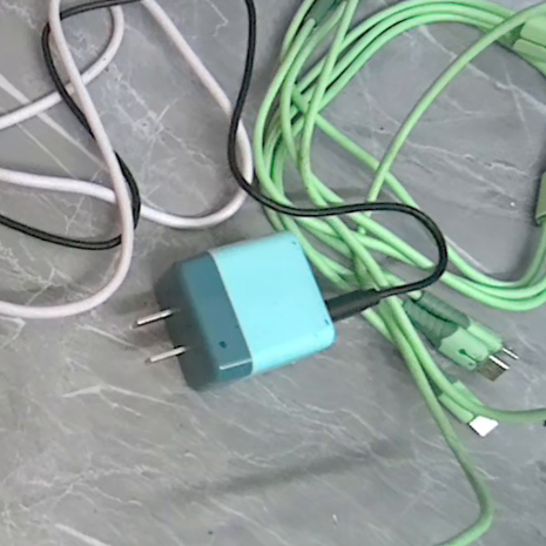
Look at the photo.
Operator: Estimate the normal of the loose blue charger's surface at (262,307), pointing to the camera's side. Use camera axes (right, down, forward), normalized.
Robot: [0.43, -0.30, -0.85]
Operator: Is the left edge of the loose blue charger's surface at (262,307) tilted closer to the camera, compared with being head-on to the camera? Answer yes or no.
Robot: yes
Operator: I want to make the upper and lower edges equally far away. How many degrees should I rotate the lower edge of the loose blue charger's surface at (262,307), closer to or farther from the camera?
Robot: turn it farther from the camera by 17 degrees
